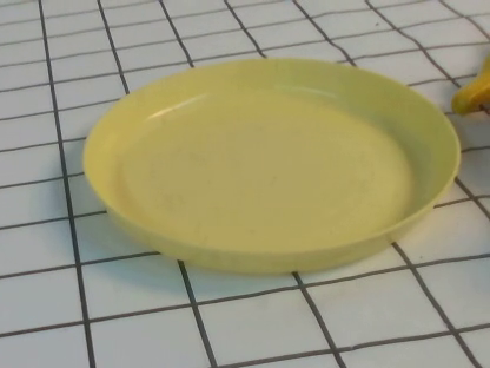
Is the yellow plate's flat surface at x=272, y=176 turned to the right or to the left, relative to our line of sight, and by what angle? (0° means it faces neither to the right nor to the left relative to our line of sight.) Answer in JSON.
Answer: {"direction": "right", "degrees": 2}
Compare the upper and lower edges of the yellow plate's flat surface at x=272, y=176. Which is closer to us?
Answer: the lower edge
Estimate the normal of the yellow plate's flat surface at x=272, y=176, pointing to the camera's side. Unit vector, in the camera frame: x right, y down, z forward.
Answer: (0.00, -0.82, -0.57)
